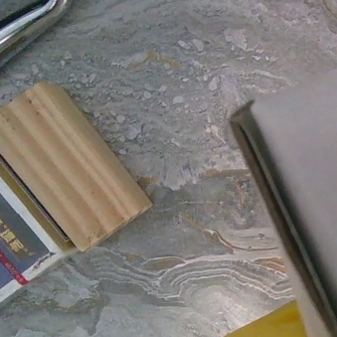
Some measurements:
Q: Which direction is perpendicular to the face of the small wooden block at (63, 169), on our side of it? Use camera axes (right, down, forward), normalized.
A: [-0.28, 0.04, -0.96]
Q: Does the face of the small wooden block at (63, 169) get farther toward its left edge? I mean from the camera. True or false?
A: True
